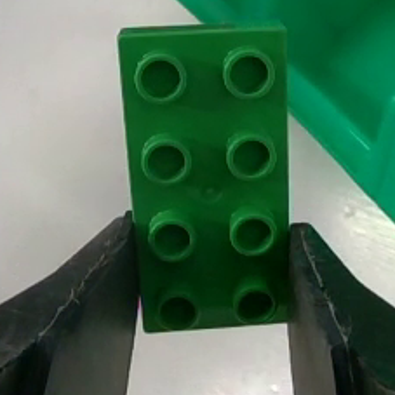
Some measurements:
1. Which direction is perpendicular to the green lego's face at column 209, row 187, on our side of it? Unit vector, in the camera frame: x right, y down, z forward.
(-0.03, 0.34, -0.94)
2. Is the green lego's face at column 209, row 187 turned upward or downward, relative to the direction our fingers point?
up
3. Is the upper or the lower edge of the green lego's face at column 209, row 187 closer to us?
upper
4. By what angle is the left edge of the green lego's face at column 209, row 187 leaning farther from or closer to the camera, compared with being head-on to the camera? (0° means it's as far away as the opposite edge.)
farther by 1°
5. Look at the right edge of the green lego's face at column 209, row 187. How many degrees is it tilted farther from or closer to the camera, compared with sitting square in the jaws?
farther by 2°
